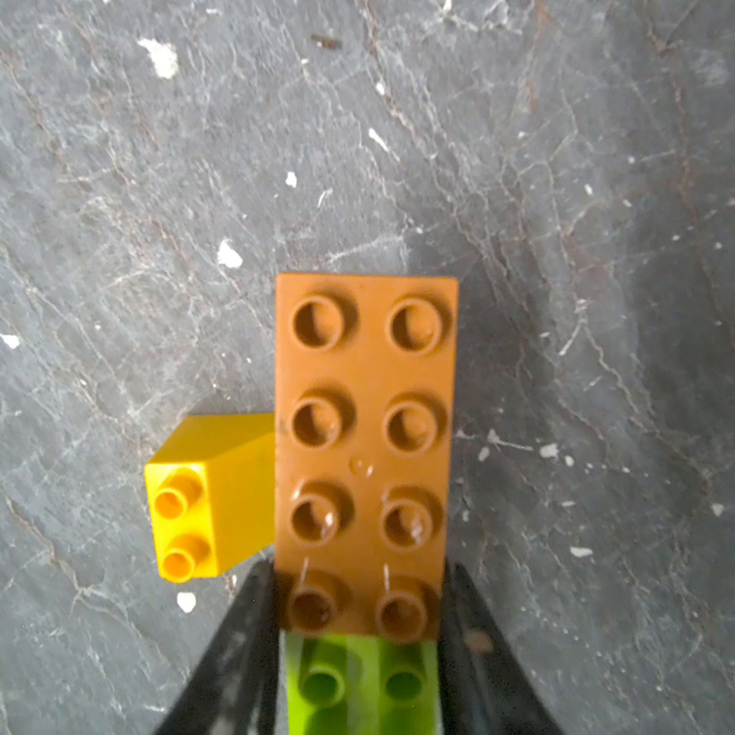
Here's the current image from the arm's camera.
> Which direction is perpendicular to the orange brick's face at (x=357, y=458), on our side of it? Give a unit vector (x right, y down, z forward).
x=-0.03, y=0.18, z=-0.98
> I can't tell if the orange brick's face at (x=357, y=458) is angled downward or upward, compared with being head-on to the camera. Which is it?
Down.
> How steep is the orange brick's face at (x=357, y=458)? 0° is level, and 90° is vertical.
9°.
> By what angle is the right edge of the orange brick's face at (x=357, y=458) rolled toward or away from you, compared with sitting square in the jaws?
2° toward.
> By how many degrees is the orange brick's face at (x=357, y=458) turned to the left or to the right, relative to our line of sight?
3° left.
